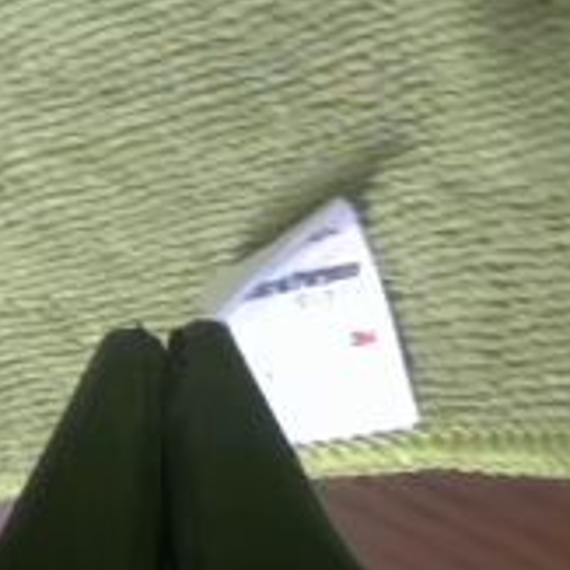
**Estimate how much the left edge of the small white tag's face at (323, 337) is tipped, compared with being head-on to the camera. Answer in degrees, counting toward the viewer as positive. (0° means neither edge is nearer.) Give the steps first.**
Normal (right, down, forward): [-0.21, 0.43, -0.88]
Result: -12

